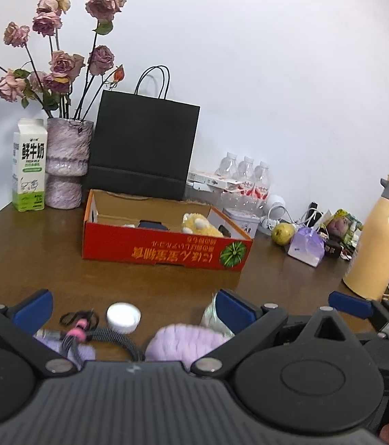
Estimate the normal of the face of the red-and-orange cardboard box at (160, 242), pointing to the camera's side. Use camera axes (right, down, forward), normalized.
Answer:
x=0.31, y=0.40, z=-0.86
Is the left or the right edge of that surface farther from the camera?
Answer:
Right
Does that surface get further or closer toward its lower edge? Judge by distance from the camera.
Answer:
Further
